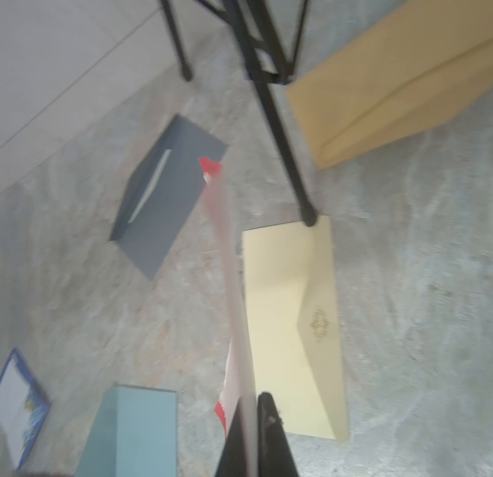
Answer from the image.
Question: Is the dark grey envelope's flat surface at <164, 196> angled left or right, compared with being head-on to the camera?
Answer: Left

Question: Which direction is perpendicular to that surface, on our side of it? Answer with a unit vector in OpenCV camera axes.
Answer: (-0.43, -0.17, -0.89)

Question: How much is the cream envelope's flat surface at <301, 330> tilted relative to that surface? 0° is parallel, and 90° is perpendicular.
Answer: 1 degree

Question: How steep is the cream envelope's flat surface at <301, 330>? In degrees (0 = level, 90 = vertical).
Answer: 0 degrees

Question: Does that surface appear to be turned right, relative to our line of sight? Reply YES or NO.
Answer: NO

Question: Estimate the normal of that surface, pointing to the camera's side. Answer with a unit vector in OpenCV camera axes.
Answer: (-0.44, -0.18, -0.88)

